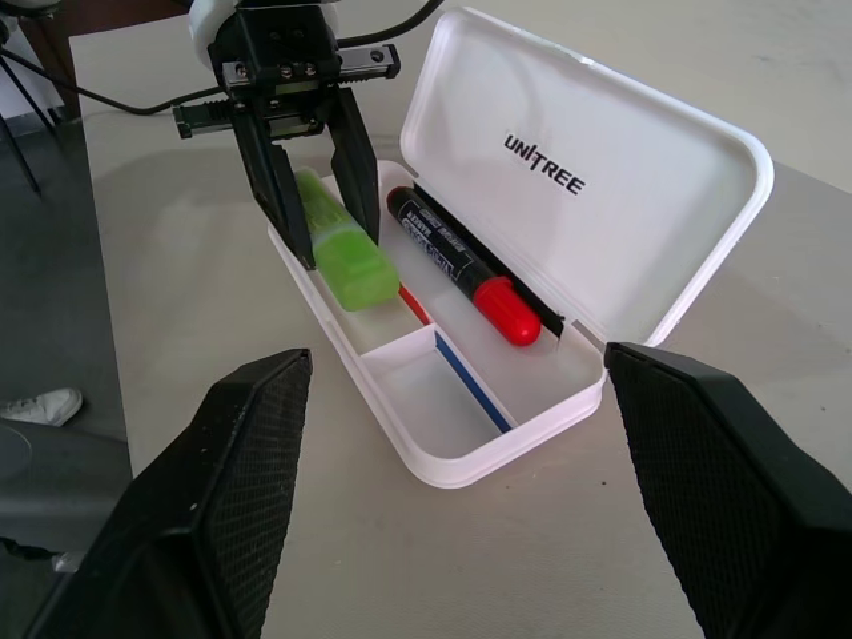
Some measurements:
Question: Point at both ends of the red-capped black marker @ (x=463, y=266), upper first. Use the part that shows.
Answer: (x=390, y=192) and (x=535, y=340)

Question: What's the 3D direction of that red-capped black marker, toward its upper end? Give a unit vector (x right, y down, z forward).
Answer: x=-0.52, y=-0.63, z=0.58

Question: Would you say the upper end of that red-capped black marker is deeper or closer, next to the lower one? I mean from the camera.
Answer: deeper

